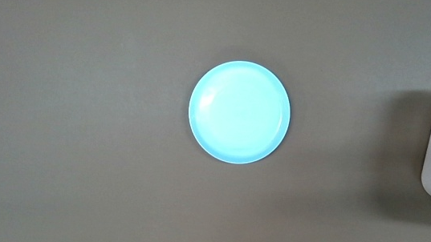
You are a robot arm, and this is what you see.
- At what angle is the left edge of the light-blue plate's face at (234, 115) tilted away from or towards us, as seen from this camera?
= 2 degrees away from us.
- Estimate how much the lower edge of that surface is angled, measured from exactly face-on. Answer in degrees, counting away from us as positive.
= -1
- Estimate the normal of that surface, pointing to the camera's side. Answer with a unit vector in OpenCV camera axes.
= (-0.09, 0.01, -1.00)
